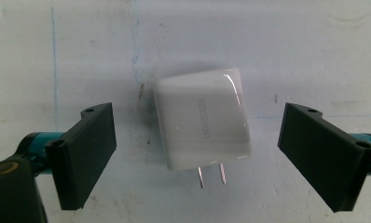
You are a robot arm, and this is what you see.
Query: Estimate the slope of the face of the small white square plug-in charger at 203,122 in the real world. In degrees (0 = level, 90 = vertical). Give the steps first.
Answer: Normal (right, down, forward): x=0.04, y=0.04, z=-1.00
Up: x=0.02, y=0.01, z=-1.00
Result: 2°
